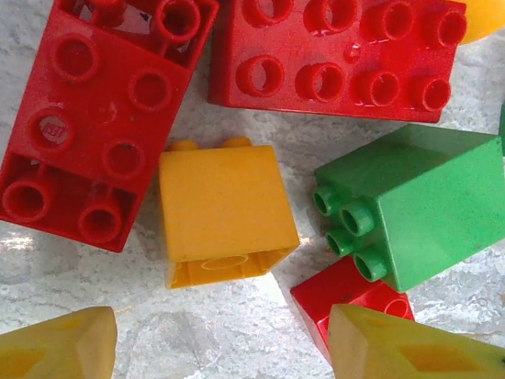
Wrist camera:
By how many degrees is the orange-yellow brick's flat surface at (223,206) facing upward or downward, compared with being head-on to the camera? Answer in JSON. {"direction": "up", "degrees": 22}
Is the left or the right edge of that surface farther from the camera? the right edge
